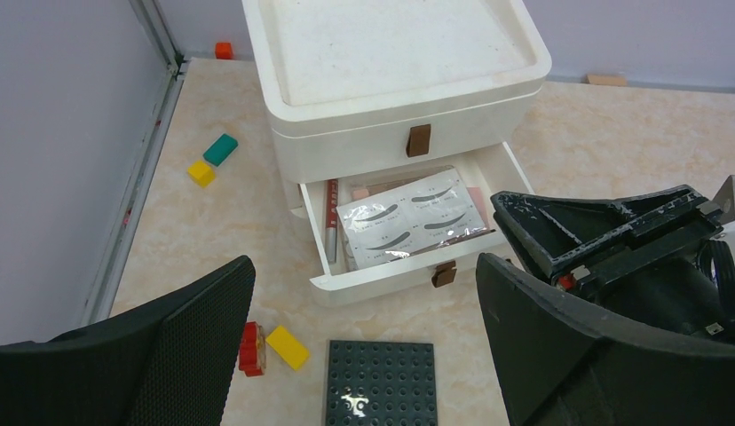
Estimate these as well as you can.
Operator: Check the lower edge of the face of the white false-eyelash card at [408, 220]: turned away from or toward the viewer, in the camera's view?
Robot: toward the viewer
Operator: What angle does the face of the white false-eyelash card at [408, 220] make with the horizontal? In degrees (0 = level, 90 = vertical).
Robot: 6°
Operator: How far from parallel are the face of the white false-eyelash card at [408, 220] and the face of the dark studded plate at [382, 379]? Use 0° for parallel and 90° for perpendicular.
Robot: 6°
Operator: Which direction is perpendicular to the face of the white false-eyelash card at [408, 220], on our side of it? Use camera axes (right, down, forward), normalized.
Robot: (0.00, -0.39, -0.92)
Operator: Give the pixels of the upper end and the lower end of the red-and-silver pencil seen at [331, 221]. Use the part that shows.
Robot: [332, 179] and [330, 263]
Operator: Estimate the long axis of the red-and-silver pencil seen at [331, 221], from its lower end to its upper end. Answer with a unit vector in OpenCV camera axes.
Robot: (-0.02, -0.91, 0.42)
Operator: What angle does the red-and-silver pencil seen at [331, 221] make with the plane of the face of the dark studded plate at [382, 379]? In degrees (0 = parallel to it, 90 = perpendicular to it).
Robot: 3°
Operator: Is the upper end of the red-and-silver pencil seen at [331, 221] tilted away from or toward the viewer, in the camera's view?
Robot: away from the viewer
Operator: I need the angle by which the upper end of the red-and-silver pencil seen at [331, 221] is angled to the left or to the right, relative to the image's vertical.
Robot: 1° to the right
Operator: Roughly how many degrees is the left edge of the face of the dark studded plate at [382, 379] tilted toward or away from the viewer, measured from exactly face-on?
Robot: 6° toward the viewer
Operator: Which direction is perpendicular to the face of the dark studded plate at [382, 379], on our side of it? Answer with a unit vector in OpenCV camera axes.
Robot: (0.08, -0.46, -0.88)
